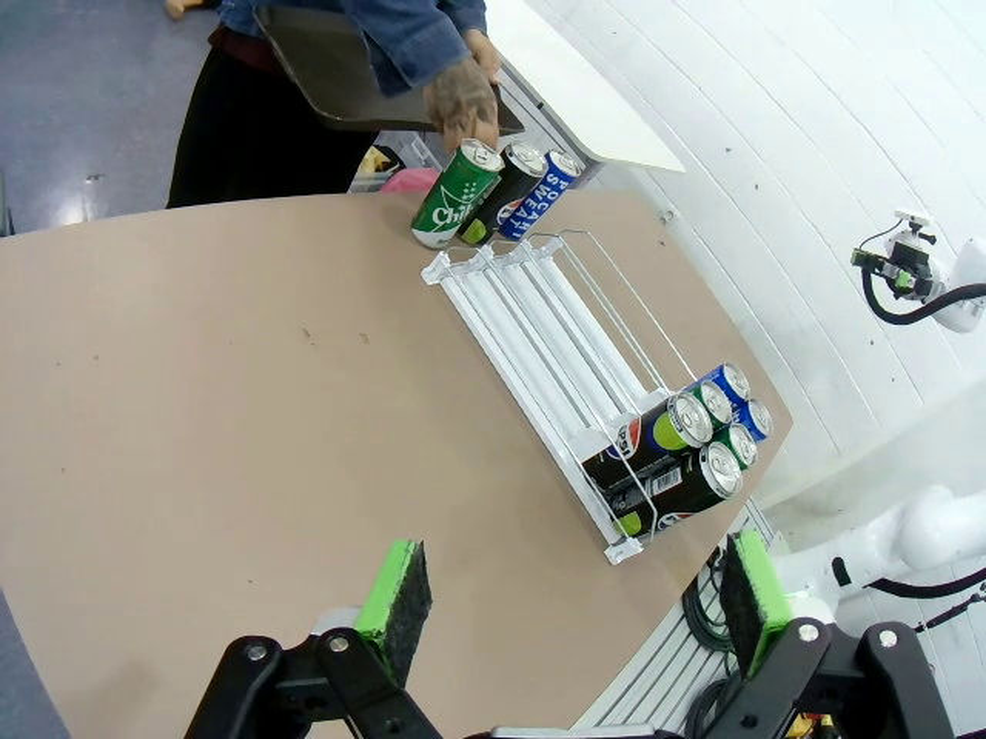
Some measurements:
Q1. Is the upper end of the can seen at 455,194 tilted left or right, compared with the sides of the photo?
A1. right

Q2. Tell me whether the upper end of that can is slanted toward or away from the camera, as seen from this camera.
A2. toward

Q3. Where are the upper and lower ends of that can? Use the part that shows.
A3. 488,146 and 421,243

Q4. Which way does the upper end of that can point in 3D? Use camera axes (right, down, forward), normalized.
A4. (0.52, -0.52, -0.67)

